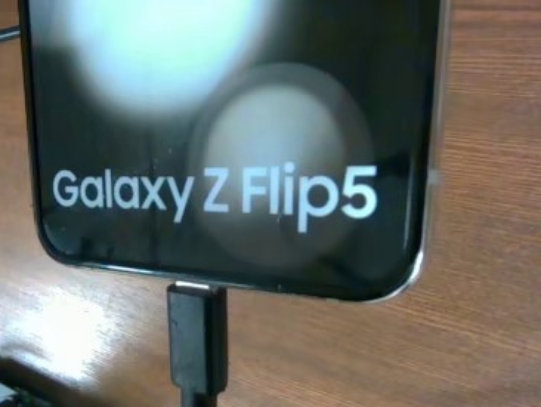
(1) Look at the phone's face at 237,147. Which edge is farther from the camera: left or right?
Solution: left
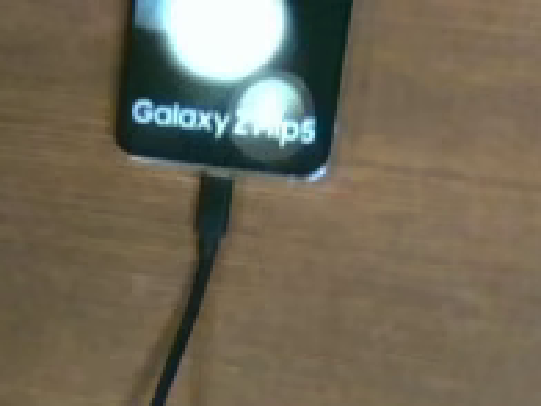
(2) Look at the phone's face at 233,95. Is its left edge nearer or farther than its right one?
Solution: farther
